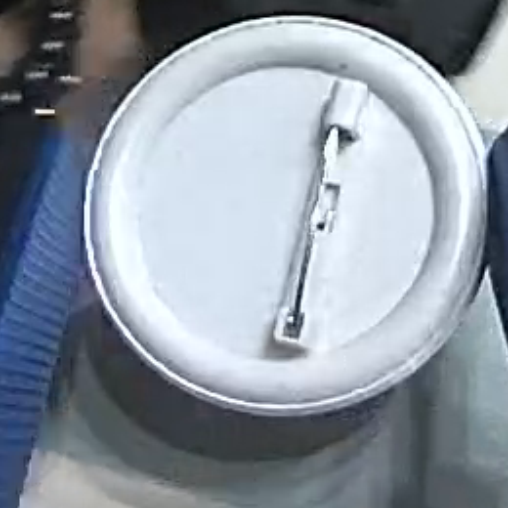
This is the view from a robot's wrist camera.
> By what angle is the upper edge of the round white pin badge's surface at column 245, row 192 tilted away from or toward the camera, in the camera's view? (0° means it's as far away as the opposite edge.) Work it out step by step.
Normal (right, down, forward): x=-0.16, y=-0.21, z=-0.96
Result: 16° away.
